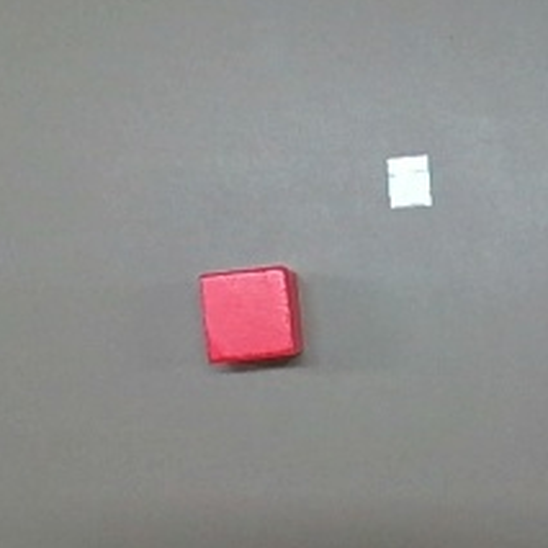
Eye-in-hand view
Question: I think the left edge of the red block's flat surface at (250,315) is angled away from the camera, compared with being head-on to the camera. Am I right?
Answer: Yes

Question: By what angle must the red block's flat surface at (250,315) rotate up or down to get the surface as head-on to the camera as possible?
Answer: Turn it 1° down

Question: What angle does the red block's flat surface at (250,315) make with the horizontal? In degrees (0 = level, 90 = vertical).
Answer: 2°

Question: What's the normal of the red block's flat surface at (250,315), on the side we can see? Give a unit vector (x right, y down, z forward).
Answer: [-0.15, -0.05, -0.99]

